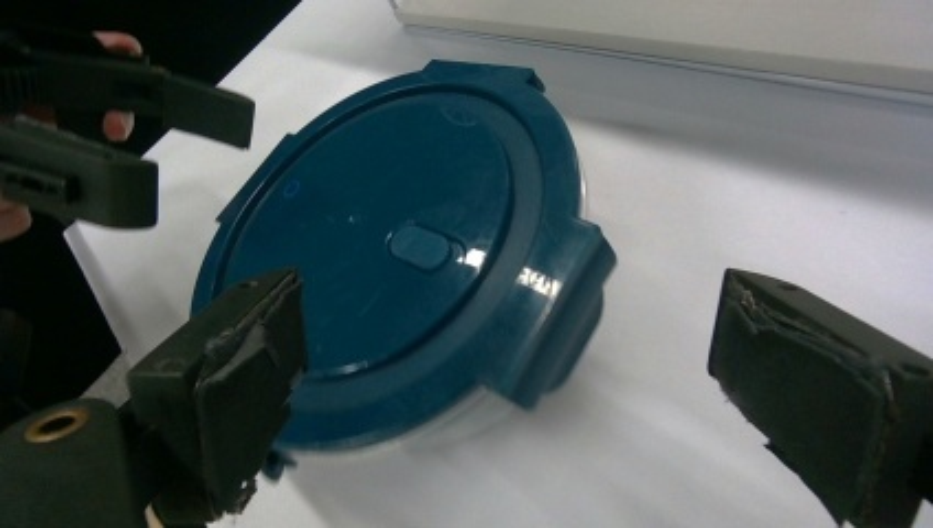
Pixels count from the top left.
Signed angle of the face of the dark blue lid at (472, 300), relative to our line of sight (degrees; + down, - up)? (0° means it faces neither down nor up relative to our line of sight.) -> -26
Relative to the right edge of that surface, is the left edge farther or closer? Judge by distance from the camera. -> Farther
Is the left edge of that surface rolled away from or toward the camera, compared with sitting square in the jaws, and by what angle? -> Away from the camera by 22°
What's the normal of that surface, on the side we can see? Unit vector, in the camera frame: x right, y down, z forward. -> [-0.37, -0.48, -0.80]
